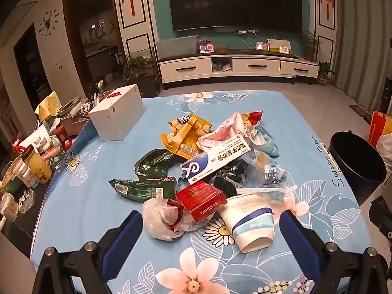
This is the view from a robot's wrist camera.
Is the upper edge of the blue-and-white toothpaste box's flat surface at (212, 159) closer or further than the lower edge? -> Further
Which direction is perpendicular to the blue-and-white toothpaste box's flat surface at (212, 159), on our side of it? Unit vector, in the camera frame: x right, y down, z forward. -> (-0.09, -0.32, -0.94)
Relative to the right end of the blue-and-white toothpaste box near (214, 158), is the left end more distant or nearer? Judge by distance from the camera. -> Nearer
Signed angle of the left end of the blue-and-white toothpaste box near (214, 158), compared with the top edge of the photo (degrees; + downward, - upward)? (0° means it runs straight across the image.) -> 30
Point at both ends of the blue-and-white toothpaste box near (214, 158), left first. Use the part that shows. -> (183, 177) and (245, 140)
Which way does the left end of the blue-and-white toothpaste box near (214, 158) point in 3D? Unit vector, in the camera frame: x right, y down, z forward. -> (-0.87, 0.49, -0.08)
